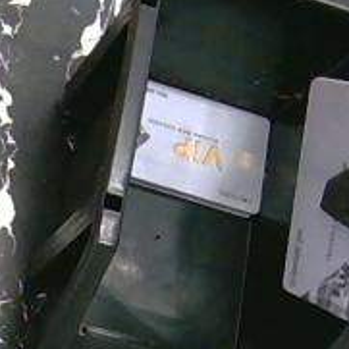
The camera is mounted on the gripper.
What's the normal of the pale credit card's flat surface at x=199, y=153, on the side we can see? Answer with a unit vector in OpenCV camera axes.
(0.47, -0.39, -0.79)

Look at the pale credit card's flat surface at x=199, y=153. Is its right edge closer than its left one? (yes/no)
No

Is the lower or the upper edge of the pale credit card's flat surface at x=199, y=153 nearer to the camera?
The lower edge

